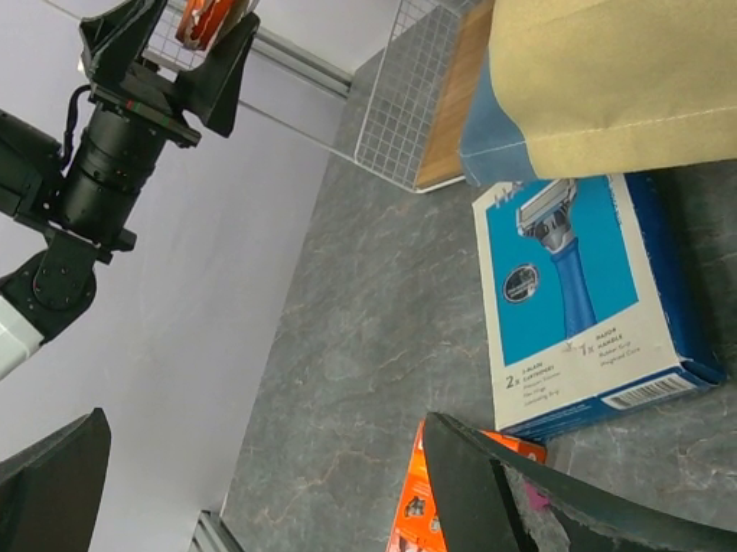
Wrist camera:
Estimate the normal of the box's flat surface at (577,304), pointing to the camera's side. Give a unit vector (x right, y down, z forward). [-0.83, -0.35, -0.44]
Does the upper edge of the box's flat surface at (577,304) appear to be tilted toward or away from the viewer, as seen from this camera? Away from the viewer.
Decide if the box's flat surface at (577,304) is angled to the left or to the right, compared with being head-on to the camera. To the left.
